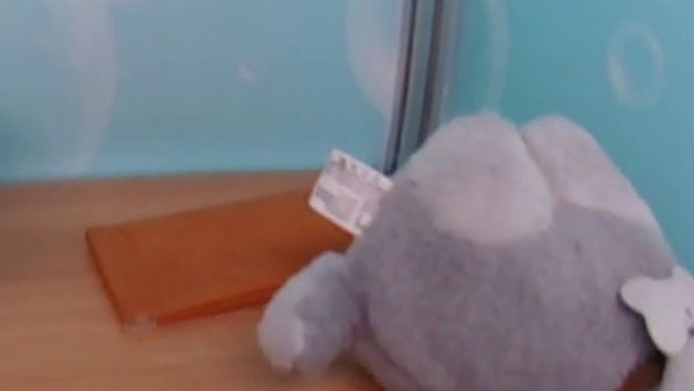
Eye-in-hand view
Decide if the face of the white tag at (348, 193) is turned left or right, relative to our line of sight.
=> left
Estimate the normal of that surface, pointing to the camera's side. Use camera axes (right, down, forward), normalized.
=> x=-0.25, y=0.05, z=-0.97
